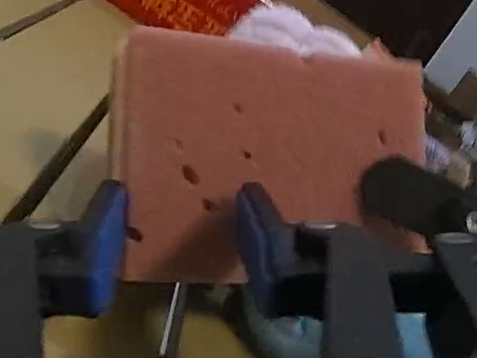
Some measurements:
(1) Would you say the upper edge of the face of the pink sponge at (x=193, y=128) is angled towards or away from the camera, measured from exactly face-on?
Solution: away from the camera
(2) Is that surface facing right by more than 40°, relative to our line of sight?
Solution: no
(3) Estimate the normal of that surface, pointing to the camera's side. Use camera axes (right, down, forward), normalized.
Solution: (0.39, -0.10, -0.91)
